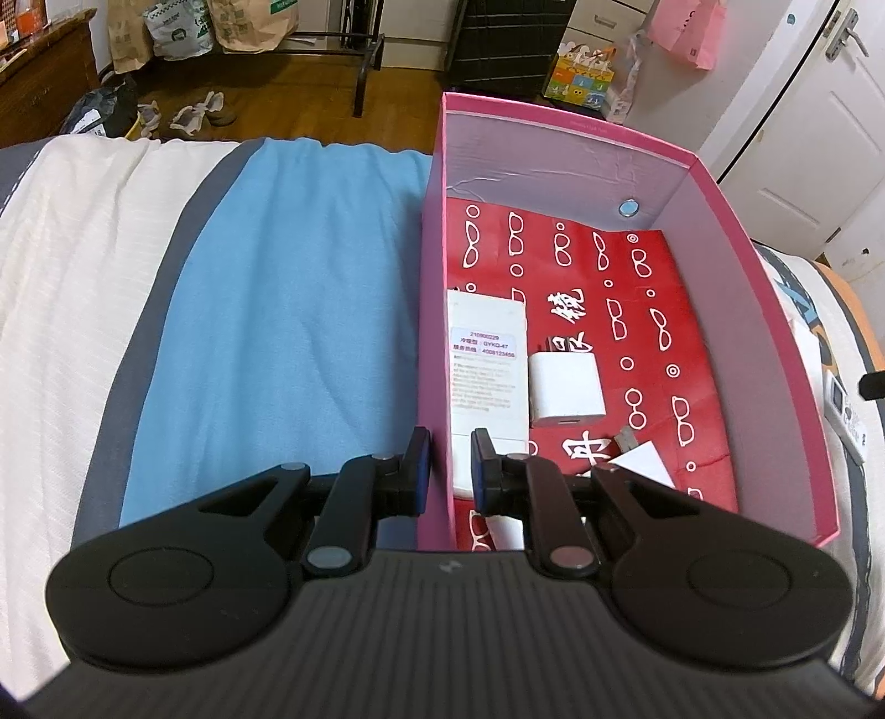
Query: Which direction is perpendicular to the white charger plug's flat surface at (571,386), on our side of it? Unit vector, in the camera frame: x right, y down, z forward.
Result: [0.14, -0.43, -0.89]
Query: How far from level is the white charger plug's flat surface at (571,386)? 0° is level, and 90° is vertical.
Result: 4°
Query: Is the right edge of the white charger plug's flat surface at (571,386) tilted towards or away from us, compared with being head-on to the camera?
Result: away
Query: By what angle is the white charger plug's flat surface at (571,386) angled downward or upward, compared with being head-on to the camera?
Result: up by 24°
